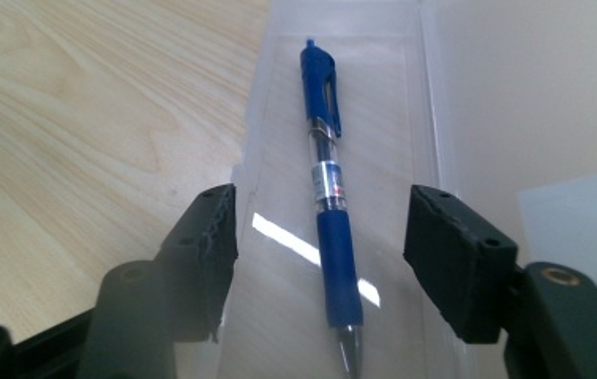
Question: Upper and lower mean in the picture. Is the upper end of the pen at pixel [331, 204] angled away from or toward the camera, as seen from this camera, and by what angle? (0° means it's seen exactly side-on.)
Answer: Away from the camera by 30 degrees.

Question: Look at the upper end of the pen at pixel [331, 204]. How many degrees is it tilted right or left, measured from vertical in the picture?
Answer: Left by 7 degrees.

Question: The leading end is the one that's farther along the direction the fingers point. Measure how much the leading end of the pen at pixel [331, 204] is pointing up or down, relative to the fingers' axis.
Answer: Up by 46 degrees.

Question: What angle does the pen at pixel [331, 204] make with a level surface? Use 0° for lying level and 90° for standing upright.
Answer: 1 degree.

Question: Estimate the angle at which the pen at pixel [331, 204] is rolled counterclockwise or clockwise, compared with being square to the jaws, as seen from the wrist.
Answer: Counterclockwise by 4 degrees.

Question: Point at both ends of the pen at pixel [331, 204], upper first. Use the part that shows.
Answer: [312, 39] and [351, 378]

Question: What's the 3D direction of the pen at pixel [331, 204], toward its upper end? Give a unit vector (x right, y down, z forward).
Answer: (-0.06, -0.89, 0.45)

